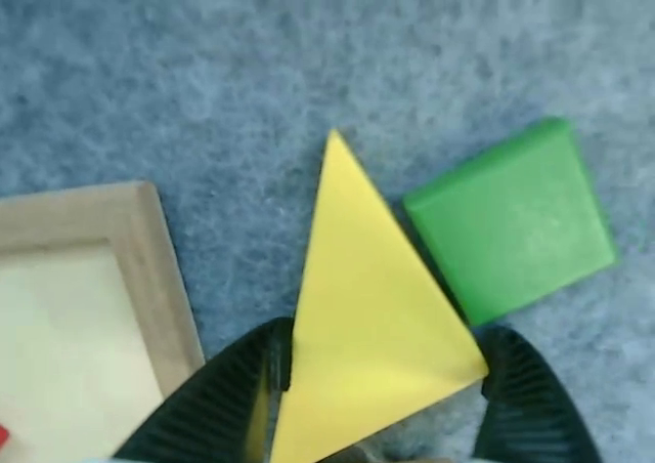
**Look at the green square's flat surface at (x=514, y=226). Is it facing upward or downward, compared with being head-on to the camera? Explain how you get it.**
Normal (right, down, forward): x=-0.07, y=0.30, z=-0.95
Result: down

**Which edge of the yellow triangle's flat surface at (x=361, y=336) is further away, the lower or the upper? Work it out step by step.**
Normal (right, down, forward): x=-0.14, y=0.28, z=-0.95
Result: lower

